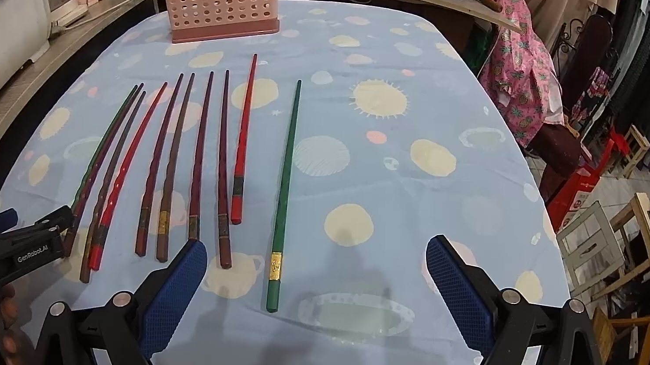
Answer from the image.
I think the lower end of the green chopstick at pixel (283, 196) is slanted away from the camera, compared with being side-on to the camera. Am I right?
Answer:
No
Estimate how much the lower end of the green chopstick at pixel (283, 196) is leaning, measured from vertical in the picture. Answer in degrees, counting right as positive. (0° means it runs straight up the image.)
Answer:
-7
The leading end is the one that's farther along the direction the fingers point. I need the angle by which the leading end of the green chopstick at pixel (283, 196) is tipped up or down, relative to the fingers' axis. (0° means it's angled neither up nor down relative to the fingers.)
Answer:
Up by 35 degrees
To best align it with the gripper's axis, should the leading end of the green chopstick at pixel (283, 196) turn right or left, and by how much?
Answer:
Turn it left by 2 degrees
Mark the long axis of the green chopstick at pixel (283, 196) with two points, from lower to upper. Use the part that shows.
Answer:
(271, 312) and (299, 80)
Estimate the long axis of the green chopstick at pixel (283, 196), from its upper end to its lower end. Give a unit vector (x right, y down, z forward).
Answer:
[-0.01, 0.81, -0.59]
